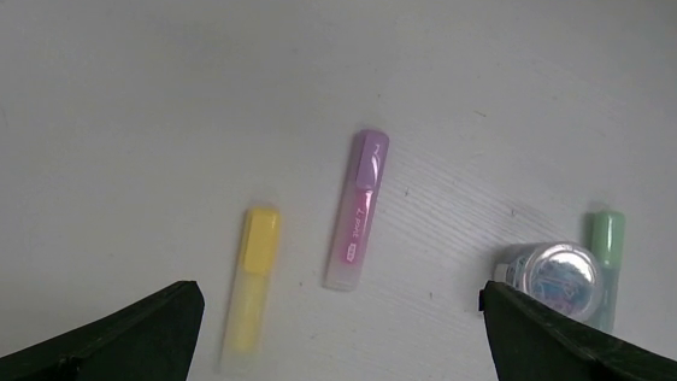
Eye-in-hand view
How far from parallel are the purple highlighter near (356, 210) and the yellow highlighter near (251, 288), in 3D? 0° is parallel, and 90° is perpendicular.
4 deg
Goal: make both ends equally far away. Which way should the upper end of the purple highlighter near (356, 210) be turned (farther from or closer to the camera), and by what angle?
turn it 6 deg closer to the camera
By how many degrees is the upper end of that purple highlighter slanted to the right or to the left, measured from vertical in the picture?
12 deg to the right
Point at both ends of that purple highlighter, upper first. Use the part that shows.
(374, 130) and (339, 290)
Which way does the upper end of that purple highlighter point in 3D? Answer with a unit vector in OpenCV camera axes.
x=0.22, y=-0.97, z=0.14
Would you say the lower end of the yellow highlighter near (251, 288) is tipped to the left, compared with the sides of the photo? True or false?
true
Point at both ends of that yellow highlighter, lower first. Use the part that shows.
(236, 373) and (265, 206)
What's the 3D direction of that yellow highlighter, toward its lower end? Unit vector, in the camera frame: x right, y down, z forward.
x=-0.18, y=0.98, z=-0.09
